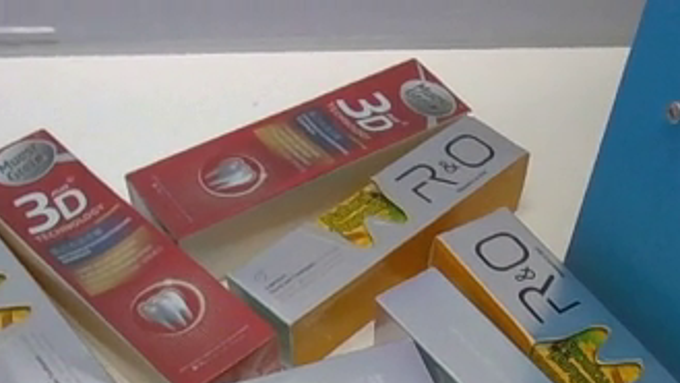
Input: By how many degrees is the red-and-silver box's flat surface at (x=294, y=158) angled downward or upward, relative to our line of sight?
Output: 51 deg up
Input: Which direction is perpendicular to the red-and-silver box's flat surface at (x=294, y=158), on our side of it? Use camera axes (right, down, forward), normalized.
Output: x=0.01, y=-0.76, z=-0.65
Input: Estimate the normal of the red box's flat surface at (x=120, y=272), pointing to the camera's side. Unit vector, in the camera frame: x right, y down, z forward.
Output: x=-0.01, y=-0.76, z=-0.65
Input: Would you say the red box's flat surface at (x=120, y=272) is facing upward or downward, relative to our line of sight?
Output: up
